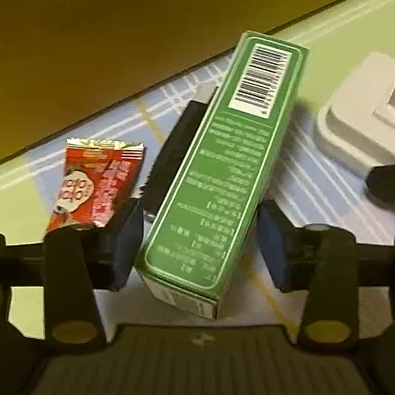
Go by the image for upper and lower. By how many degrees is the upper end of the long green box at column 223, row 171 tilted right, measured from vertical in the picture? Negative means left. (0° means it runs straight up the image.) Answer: 21
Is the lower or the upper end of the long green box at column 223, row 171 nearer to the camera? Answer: lower
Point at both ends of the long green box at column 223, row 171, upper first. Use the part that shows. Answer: column 273, row 36 and column 171, row 304
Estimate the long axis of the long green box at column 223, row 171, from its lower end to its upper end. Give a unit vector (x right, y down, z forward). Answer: x=0.35, y=-0.87, z=0.36
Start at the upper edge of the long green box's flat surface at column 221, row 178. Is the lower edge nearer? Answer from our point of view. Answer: yes
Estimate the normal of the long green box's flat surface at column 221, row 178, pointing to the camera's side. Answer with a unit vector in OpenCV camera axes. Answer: x=0.02, y=-0.37, z=-0.93
